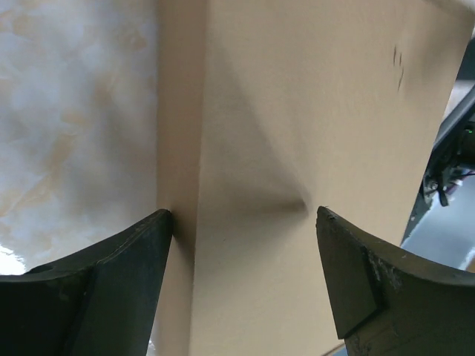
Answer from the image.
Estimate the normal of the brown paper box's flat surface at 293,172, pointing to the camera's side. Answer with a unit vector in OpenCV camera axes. x=0.51, y=0.31, z=-0.80
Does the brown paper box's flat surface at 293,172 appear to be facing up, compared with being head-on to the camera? Nope
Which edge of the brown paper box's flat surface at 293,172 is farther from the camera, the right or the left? The right edge
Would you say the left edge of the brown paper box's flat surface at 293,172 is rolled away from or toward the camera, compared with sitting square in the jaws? Toward the camera
